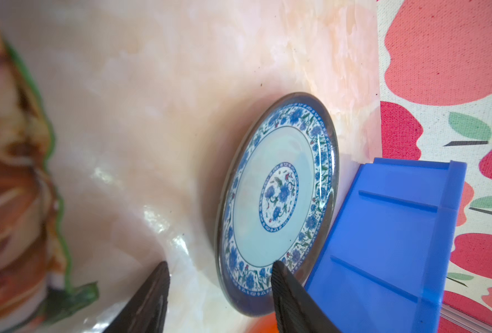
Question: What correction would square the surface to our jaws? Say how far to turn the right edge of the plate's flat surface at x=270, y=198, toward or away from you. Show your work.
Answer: Normal (right, down, forward): (0.71, 0.18, -0.68)
Line between the fingertips: (0.99, -0.01, 0.14)
Result: turn it 37 degrees toward me

